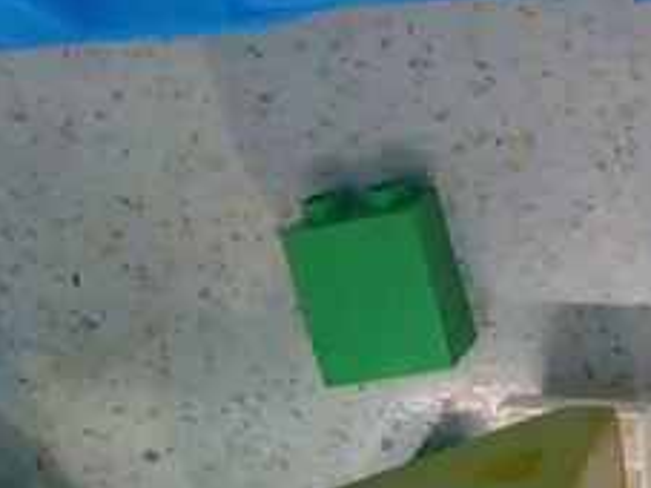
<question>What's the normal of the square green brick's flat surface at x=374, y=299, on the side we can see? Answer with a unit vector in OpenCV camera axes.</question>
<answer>[-0.45, 0.33, -0.83]</answer>
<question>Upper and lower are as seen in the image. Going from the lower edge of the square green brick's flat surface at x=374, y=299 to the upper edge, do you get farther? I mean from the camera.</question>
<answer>No</answer>
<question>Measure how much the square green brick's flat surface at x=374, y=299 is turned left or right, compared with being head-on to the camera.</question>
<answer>Left by 26°</answer>
